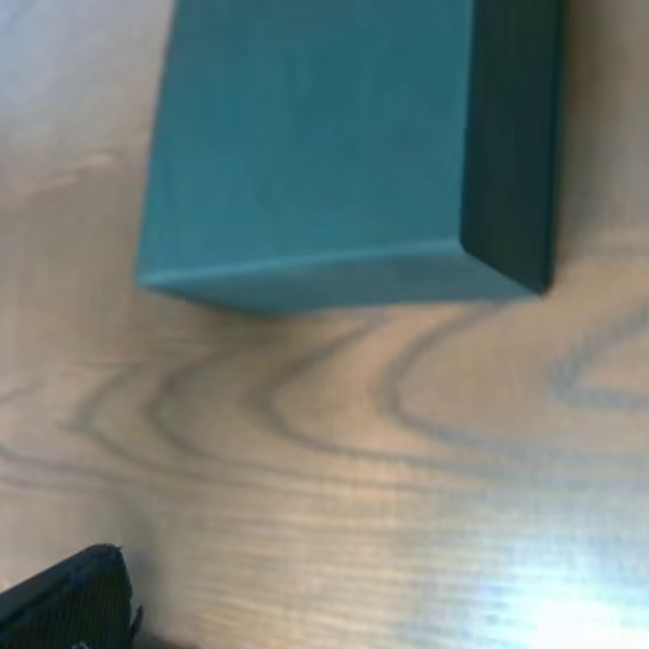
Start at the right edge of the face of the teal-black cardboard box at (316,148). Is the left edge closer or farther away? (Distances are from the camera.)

farther away

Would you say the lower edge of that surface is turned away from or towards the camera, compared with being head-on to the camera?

towards the camera

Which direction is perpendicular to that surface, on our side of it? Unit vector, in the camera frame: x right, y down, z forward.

(-0.67, -0.18, -0.72)

